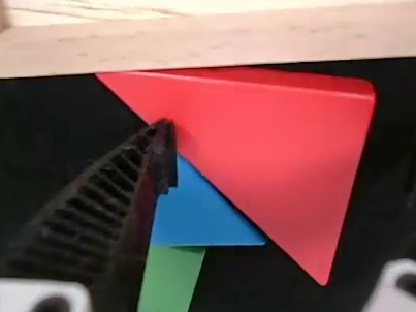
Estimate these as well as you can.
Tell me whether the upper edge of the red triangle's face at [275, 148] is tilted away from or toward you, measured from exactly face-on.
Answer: toward me
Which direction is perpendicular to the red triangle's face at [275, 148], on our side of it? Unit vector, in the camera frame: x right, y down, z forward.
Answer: [-0.08, 0.63, -0.77]
